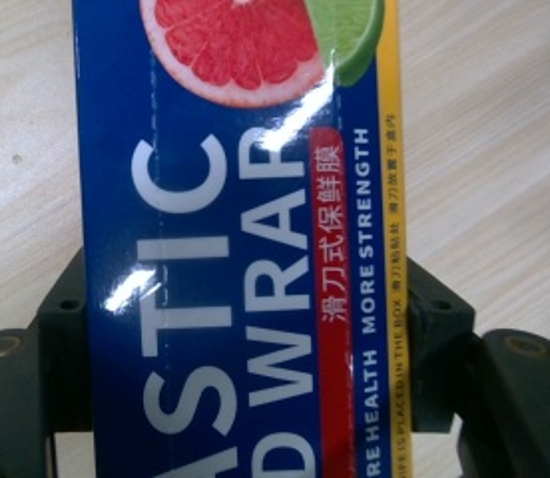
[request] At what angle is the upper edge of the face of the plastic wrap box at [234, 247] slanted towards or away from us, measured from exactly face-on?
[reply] Towards by 3 deg.
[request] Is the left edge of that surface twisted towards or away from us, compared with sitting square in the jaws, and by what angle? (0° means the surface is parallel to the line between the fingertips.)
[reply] Towards by 1 deg.
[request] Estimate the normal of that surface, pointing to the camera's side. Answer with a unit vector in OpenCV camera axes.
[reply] (0.21, 0.03, -0.98)
